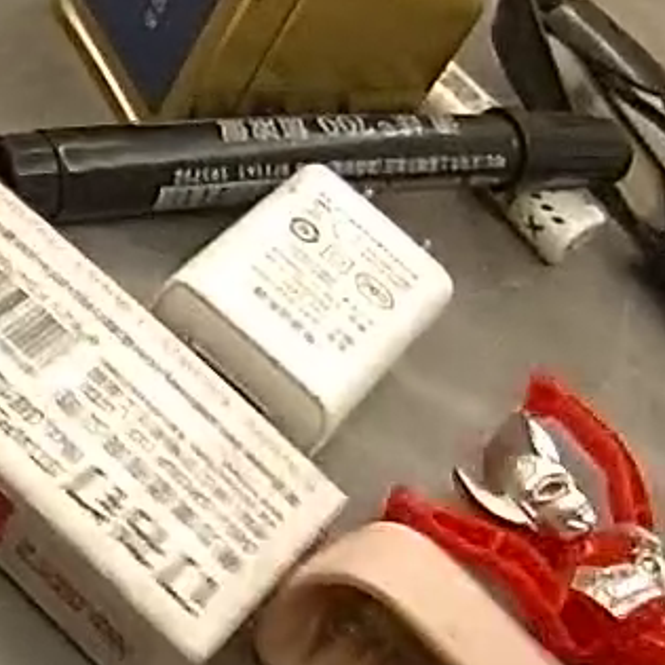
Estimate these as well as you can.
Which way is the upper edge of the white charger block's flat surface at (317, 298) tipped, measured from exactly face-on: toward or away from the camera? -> Away.
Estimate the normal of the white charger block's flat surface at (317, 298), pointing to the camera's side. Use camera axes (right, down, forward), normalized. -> [0.49, -0.55, -0.67]
